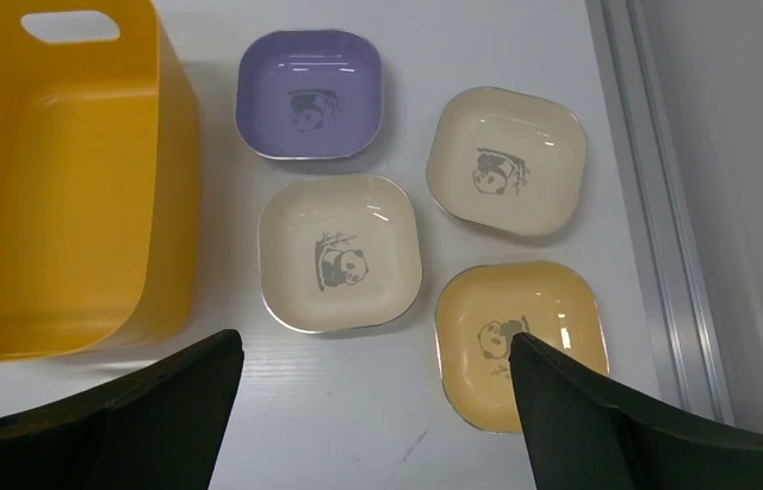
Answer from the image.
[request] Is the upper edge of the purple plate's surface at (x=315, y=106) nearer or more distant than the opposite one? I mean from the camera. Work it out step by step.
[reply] Normal (right, down, forward): [0.00, -0.29, -0.96]
Result: more distant
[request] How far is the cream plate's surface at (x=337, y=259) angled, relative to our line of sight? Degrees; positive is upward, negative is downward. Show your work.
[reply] Normal (right, down, forward): [-0.01, -0.30, -0.95]
Result: 16
